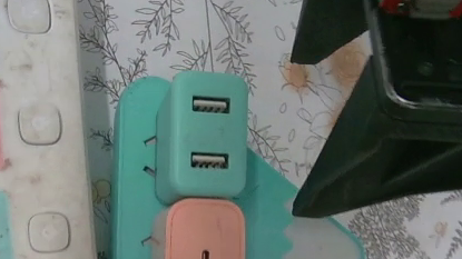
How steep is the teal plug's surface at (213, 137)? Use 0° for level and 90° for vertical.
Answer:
8 degrees
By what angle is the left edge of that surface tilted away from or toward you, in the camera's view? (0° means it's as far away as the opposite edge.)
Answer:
17 degrees toward me
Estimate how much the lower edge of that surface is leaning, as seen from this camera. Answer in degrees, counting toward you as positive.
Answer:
8
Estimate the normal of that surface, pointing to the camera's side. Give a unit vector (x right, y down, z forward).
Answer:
x=0.33, y=-0.15, z=-0.93
